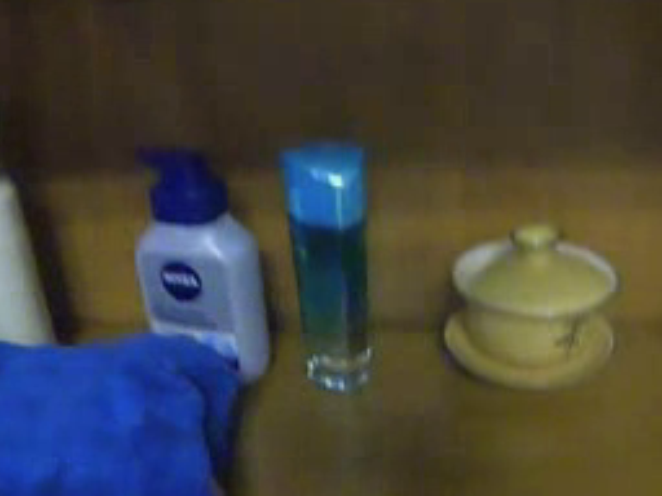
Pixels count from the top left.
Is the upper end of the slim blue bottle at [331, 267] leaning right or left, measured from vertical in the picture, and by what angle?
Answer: left by 4 deg
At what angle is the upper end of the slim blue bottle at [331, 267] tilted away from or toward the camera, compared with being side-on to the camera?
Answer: toward the camera by 32 deg
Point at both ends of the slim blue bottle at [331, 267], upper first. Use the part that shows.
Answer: [322, 143] and [341, 392]
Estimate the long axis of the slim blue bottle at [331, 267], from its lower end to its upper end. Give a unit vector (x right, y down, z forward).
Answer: [-0.06, -0.87, -0.49]
